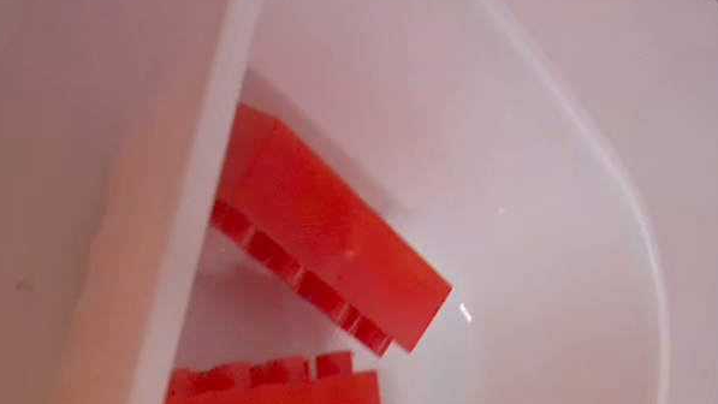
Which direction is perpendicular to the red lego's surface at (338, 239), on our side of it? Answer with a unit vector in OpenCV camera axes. x=0.55, y=0.11, z=-0.83
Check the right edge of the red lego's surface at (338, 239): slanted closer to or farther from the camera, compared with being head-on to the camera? farther
